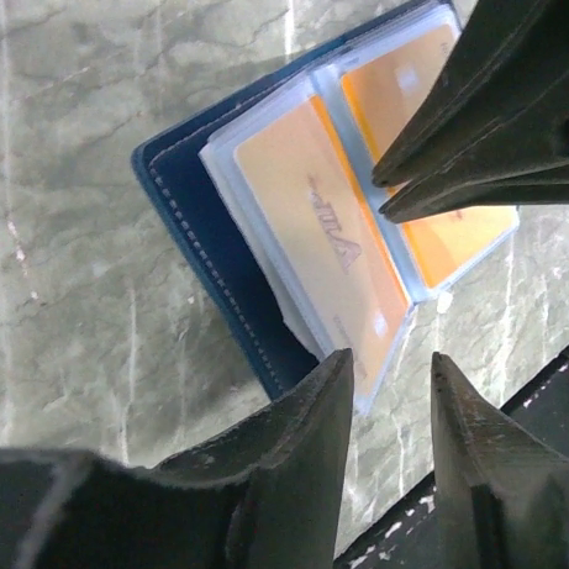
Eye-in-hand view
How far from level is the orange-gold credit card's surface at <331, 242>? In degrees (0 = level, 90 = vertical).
17°.
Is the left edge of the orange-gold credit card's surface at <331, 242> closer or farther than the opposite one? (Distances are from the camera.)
Closer.
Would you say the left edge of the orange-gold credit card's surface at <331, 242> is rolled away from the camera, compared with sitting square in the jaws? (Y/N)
N
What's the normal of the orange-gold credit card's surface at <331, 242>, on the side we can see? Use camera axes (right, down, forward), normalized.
[0.67, -0.10, -0.73]
